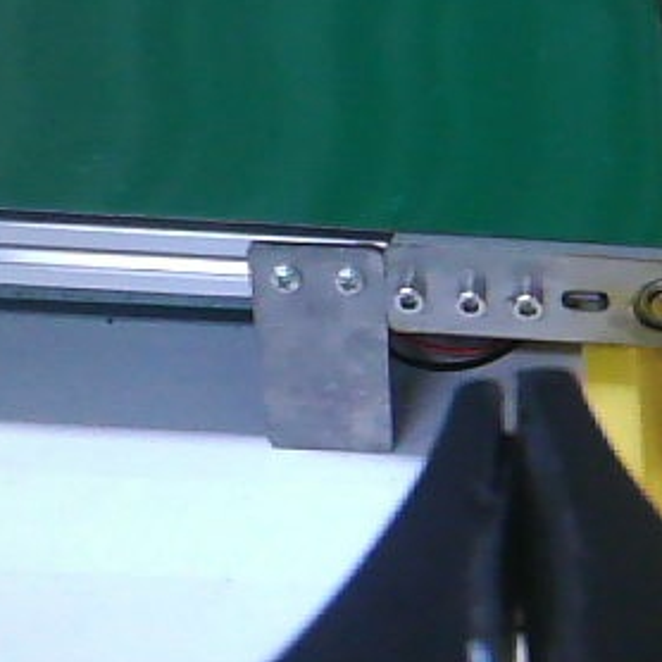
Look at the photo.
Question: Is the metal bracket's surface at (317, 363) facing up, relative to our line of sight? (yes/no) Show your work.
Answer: Normal (right, down, forward): (-0.19, 0.66, -0.73)
Result: No.

